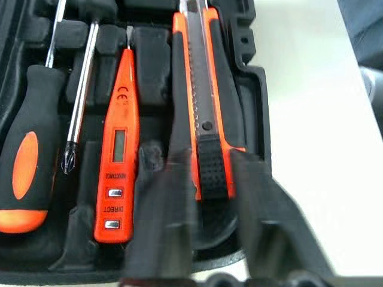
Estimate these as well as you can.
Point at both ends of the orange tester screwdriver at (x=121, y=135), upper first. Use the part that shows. (x=131, y=26) and (x=112, y=243)
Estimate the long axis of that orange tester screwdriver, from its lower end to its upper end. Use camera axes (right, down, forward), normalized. (-0.03, -0.93, 0.36)
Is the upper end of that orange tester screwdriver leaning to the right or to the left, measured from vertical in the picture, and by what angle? 5 deg right.
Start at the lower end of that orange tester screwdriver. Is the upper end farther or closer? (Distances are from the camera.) Farther.
